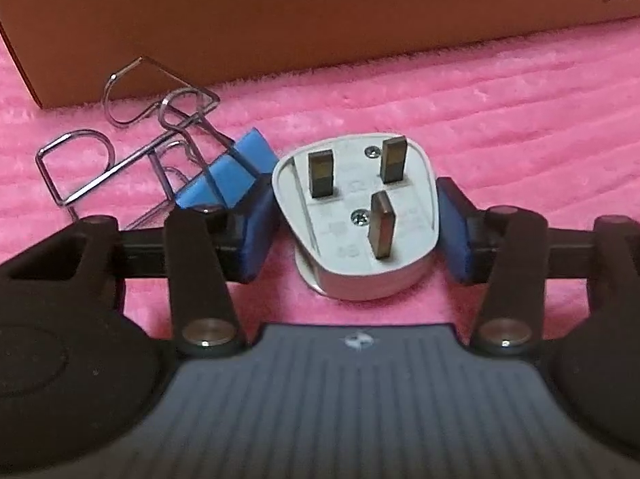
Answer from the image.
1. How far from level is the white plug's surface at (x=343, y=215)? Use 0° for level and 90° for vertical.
4 deg.
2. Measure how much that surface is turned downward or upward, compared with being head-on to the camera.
Upward by 31 deg.
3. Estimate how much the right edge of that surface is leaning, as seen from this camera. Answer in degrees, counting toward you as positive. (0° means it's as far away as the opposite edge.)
0
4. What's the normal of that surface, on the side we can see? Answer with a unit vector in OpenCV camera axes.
[-0.03, -0.47, -0.88]
